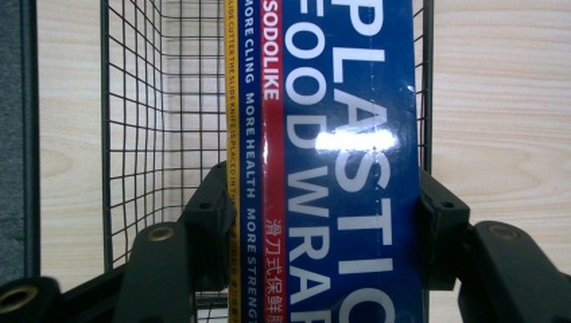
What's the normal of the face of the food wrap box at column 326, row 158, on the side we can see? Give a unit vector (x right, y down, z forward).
[0.08, -0.04, -1.00]

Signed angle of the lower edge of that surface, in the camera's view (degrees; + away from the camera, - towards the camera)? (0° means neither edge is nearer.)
-3

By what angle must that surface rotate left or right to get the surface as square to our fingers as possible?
Turn it left by 5°

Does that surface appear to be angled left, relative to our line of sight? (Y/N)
N

